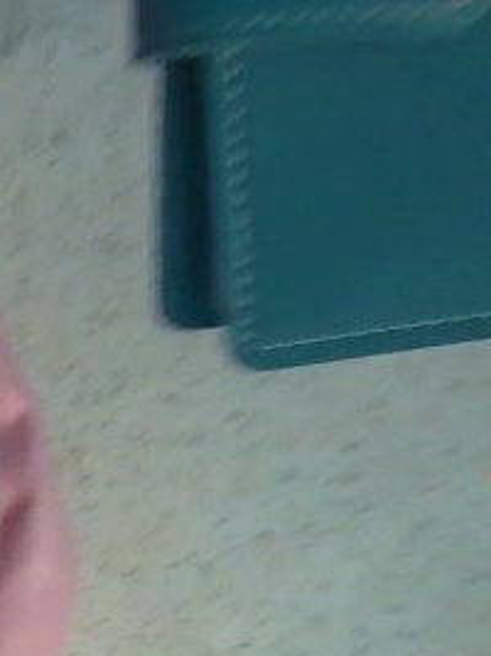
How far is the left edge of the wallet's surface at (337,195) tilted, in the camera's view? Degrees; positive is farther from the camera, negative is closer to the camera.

-22

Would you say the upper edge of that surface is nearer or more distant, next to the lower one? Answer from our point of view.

more distant

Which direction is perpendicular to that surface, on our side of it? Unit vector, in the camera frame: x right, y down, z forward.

[0.31, -0.13, -0.94]

